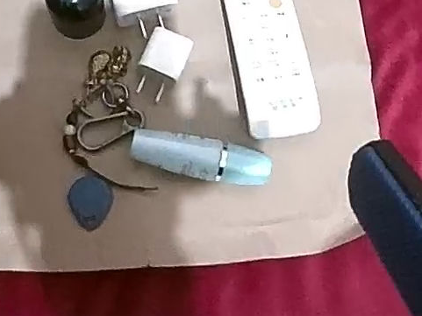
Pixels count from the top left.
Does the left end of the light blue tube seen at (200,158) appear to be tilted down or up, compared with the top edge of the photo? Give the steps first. Ends: left (129,144); right (271,171)
Result: Up
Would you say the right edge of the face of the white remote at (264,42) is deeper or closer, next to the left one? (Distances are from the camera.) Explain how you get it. Normal (right, down, forward): [0.09, -0.21, -0.97]
Result: Deeper
